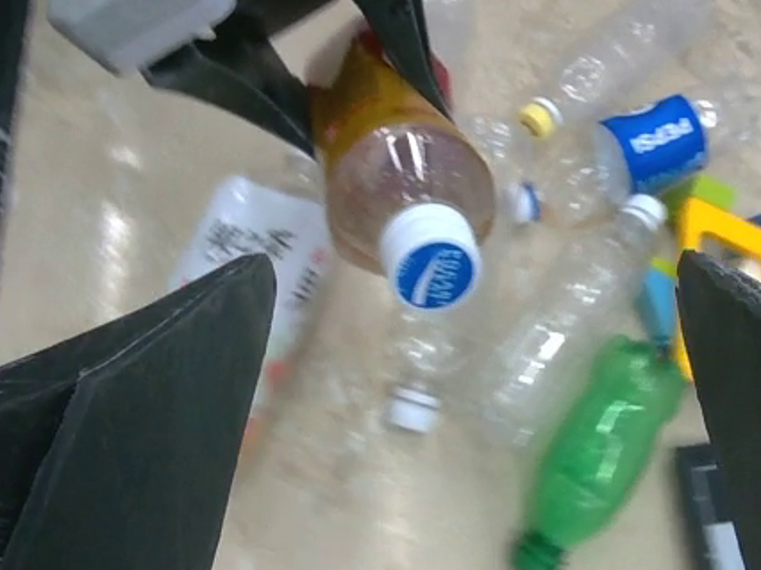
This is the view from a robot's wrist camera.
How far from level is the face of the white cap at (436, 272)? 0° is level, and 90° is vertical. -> 49 degrees.
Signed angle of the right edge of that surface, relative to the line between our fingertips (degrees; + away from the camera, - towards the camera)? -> 14
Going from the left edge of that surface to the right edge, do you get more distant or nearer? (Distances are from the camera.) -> More distant.
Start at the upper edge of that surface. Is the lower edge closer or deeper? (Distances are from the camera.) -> Deeper.
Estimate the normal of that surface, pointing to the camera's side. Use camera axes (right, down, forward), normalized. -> x=0.12, y=0.56, z=-0.82
